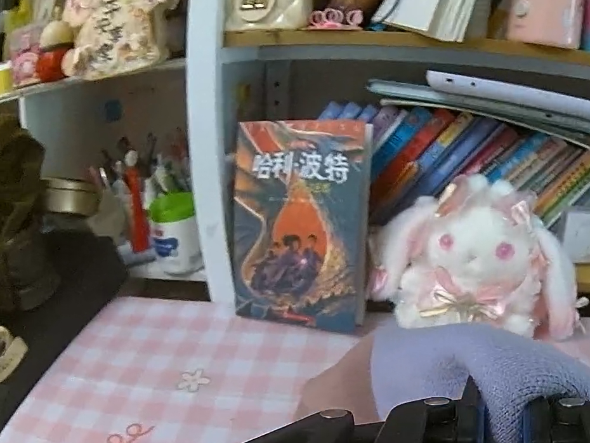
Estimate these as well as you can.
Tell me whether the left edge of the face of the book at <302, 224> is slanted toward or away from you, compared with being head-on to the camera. away from me
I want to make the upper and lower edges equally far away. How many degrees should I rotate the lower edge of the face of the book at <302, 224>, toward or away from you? turn it toward me by 6 degrees
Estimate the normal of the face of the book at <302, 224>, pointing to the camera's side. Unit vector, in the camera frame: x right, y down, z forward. [-0.48, 0.08, -0.87]
